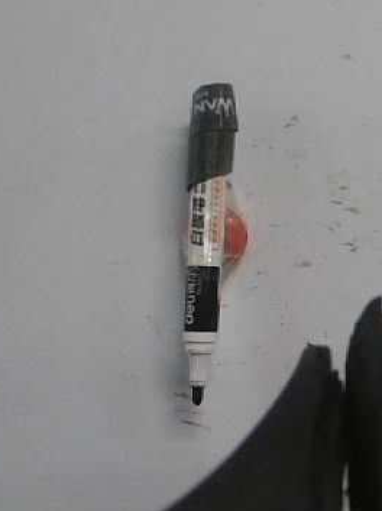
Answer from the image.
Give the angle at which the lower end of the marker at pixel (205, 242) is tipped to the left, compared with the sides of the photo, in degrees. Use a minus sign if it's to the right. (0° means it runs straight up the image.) 3
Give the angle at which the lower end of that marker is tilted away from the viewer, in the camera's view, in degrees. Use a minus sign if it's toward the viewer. -3
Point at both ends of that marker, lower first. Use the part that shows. (195, 404) and (213, 83)
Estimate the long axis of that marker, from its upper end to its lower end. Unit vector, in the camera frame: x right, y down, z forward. x=-0.05, y=1.00, z=-0.03
